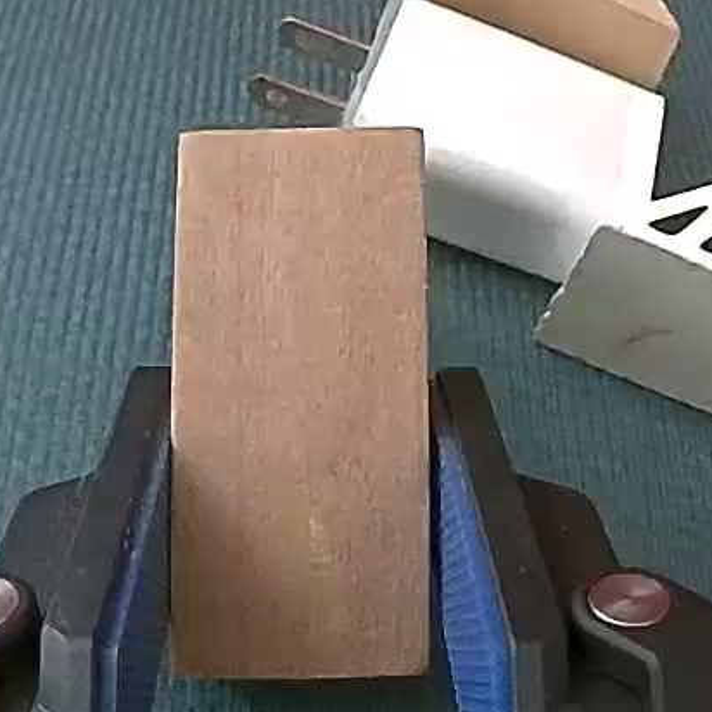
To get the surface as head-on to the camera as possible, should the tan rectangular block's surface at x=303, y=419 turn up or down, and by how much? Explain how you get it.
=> Normal (right, down, forward): [0.04, -0.05, -1.00]
Result: 0 degrees
